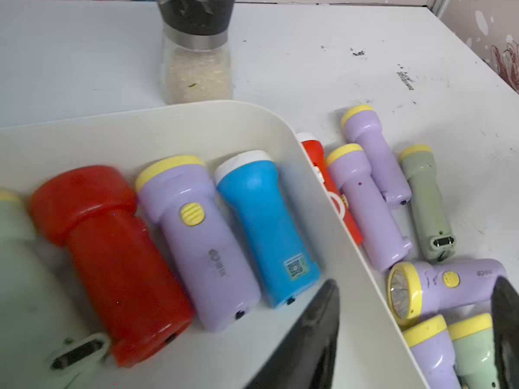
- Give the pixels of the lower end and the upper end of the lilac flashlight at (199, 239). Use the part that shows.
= (235, 321) and (164, 159)
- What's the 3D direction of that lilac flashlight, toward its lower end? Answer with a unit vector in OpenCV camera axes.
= [0.45, 0.81, -0.38]
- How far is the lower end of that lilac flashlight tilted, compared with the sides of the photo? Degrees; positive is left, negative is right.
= -24
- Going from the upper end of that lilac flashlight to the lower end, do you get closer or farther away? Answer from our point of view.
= Closer.
